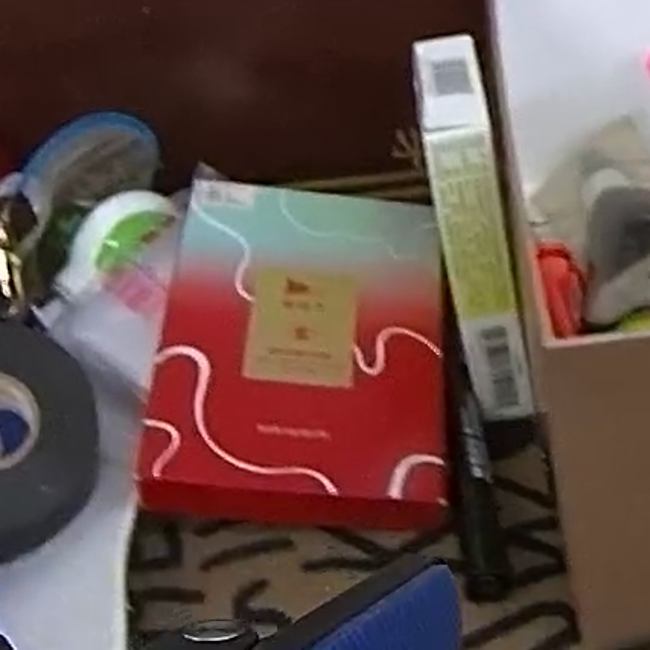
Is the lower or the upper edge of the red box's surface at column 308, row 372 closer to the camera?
the lower edge

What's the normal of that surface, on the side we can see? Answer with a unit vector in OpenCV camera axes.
[0.08, -0.66, -0.75]

